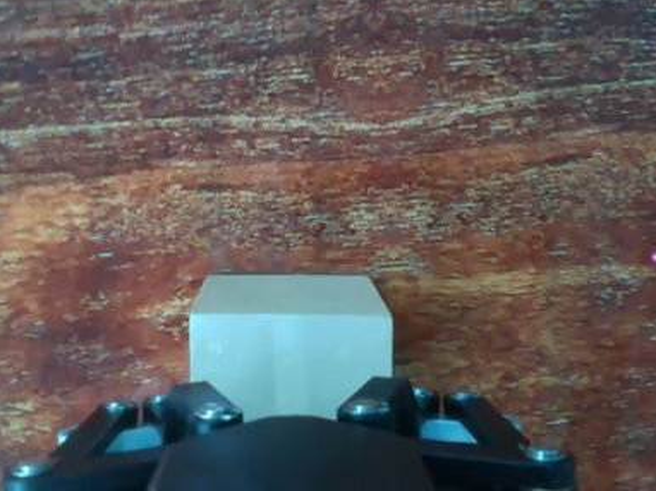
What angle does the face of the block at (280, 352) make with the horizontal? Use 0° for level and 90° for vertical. 6 deg.
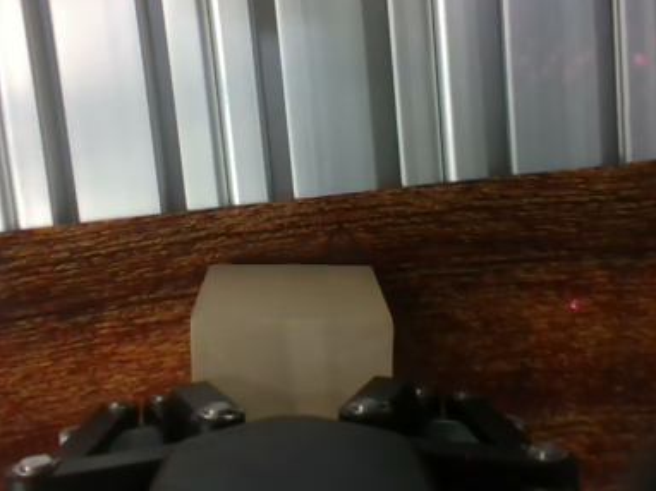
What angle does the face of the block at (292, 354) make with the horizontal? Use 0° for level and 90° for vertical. 5 deg.
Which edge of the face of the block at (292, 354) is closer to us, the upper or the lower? The upper edge.
